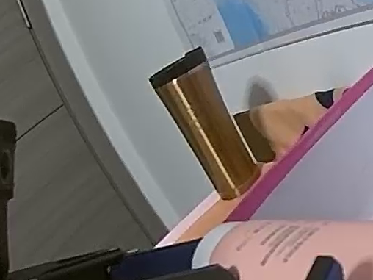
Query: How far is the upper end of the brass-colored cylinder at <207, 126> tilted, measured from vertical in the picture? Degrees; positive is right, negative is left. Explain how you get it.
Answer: Ends: upper <175, 59>; lower <244, 193>
Result: -27
